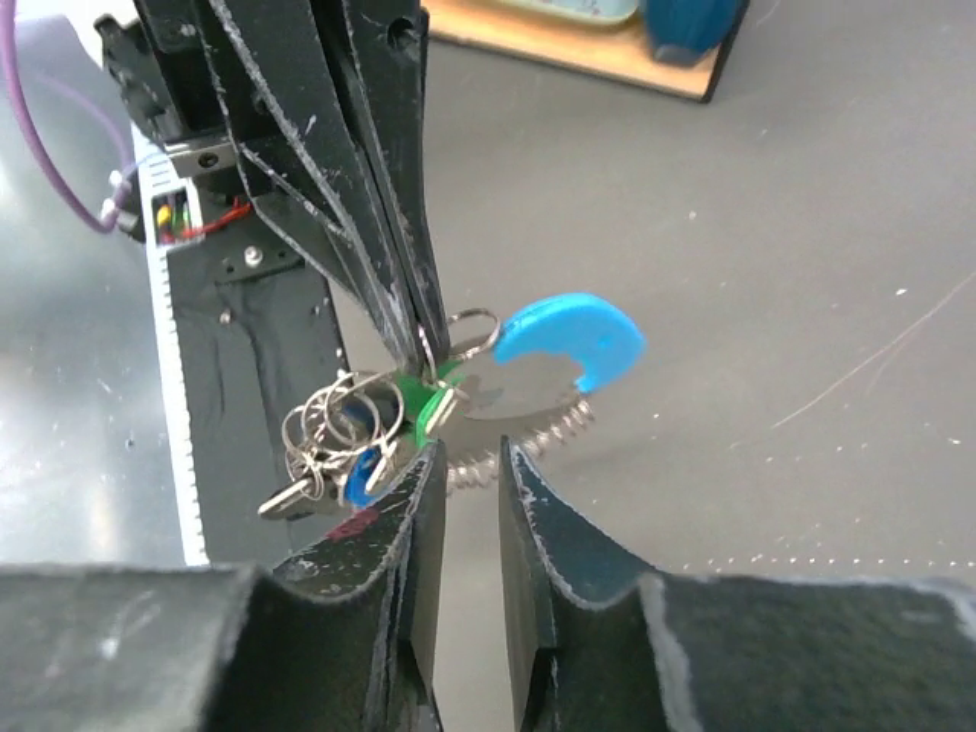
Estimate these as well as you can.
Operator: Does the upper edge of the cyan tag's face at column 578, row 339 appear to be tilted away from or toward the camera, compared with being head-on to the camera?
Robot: toward
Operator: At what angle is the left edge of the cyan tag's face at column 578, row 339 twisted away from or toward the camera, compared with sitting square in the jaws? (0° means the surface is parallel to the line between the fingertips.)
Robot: toward by 26°
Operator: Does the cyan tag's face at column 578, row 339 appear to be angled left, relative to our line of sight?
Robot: no
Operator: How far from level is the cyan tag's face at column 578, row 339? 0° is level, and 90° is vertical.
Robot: 66°
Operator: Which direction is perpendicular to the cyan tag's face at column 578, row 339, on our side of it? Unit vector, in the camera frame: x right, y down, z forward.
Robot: [0.44, 0.58, -0.68]
